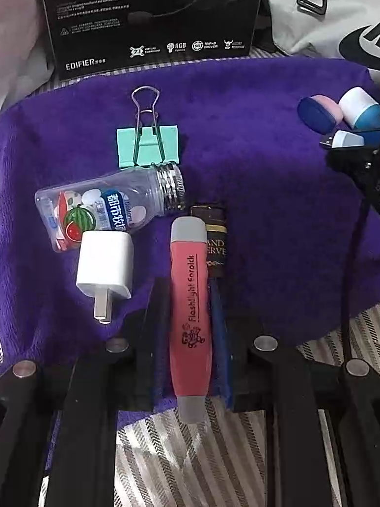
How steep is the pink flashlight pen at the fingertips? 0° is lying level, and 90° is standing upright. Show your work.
Ends: upper column 189, row 216; lower column 191, row 423
Axis, lower to upper (right, down, forward): (-0.01, -0.93, 0.37)
Up: (0.04, -0.38, -0.92)
Result: 1 deg
